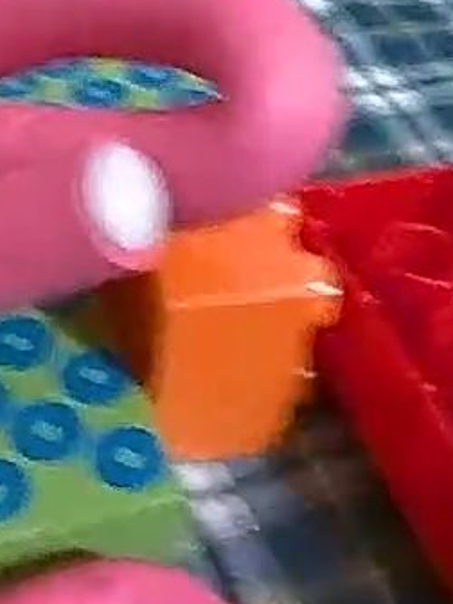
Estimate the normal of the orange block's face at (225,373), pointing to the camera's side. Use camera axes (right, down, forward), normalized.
x=0.37, y=0.63, z=-0.69
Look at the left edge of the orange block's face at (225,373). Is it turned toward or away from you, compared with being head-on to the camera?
Toward me.
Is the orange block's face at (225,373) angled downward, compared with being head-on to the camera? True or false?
True.
